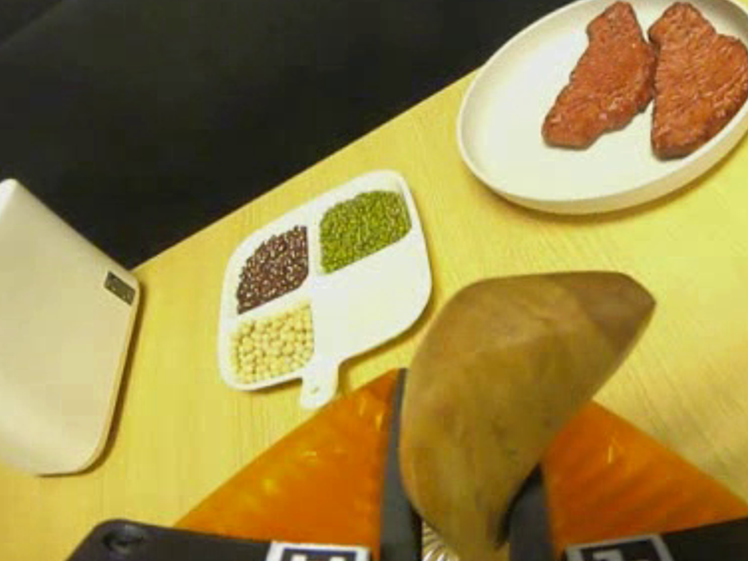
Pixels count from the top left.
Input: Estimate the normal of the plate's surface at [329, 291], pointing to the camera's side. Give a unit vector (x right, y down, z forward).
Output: x=-0.55, y=-0.52, z=-0.65
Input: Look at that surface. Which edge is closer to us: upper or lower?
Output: Lower
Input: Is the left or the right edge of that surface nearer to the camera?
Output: Right
